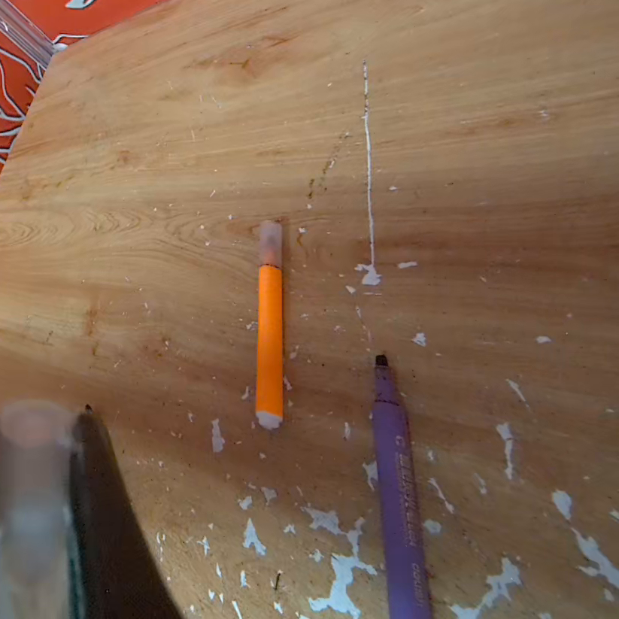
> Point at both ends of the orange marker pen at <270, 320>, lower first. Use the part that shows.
<270, 429> and <270, 221>
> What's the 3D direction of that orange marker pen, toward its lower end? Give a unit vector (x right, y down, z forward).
x=-0.02, y=0.92, z=-0.39
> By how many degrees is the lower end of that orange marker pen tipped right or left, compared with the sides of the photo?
0°.
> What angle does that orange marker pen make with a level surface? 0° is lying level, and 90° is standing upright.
0°.
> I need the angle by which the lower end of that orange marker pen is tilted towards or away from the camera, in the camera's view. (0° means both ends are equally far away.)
Towards the camera by 22°.
